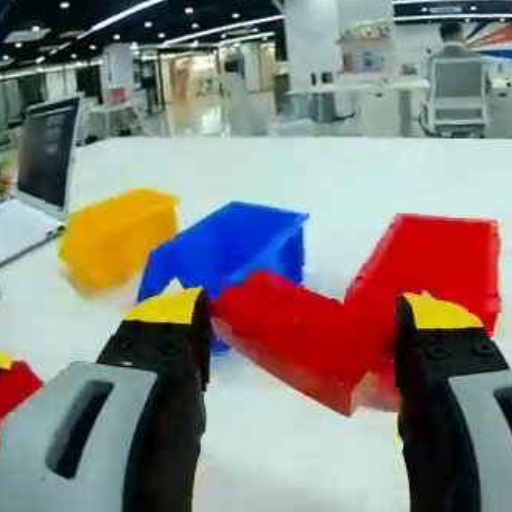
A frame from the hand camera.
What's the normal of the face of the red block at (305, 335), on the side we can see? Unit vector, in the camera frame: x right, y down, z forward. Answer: x=-0.11, y=-0.79, z=-0.60
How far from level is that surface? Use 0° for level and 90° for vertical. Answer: 5°.
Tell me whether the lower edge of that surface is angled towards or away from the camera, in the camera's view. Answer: Towards.
